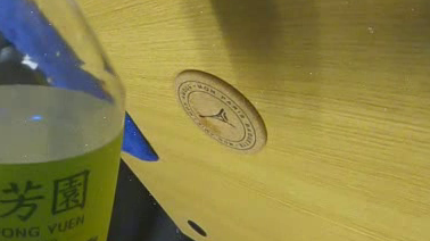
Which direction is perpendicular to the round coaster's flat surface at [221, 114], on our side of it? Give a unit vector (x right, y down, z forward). [-0.56, 0.69, -0.46]
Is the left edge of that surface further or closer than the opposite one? further
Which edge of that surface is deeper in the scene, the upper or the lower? the lower edge
